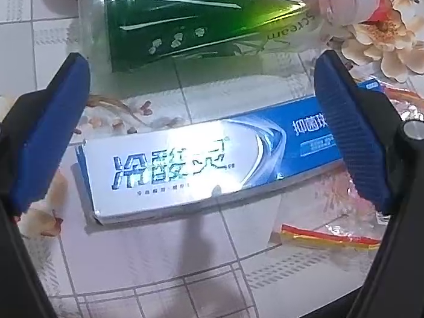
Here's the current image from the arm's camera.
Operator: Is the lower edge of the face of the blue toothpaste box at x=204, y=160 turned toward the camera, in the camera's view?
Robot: Yes.
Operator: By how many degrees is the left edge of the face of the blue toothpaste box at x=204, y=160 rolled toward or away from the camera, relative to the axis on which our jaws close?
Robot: Toward by 9 degrees.
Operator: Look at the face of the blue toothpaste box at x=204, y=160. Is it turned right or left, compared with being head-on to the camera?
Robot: Right.
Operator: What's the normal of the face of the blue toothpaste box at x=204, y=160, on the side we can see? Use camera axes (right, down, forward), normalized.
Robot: (0.19, -0.21, -0.96)
